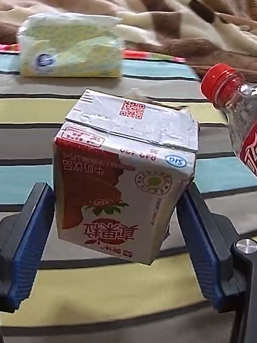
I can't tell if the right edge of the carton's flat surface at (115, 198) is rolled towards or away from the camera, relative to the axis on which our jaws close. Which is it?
Towards
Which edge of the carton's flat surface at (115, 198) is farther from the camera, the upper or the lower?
Lower
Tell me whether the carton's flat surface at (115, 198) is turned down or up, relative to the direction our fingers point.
Down
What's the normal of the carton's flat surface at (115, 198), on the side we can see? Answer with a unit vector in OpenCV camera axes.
(-0.14, 0.62, -0.77)
